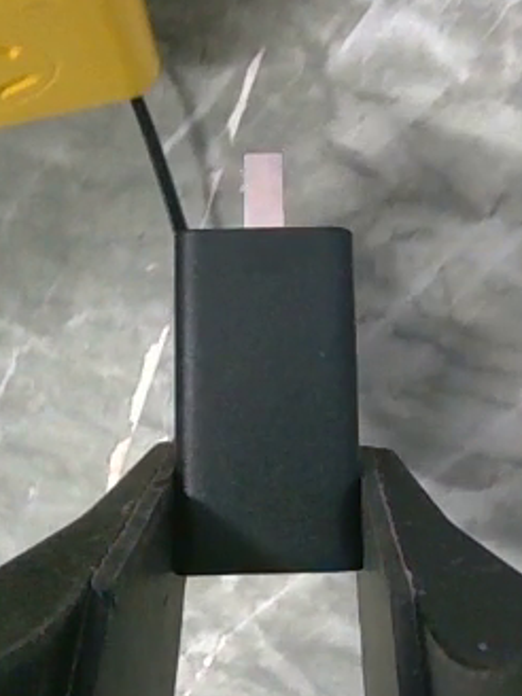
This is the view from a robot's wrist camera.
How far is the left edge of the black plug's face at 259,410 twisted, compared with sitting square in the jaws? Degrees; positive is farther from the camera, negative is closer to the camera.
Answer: -3
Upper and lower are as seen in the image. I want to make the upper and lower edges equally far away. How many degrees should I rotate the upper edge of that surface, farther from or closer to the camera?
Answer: 0 degrees
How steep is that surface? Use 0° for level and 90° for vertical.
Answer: 29 degrees
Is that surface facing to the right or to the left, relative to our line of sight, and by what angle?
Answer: to the left by 1 degree
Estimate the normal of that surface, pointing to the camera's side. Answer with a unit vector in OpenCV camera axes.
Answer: x=-0.01, y=-0.06, z=-1.00
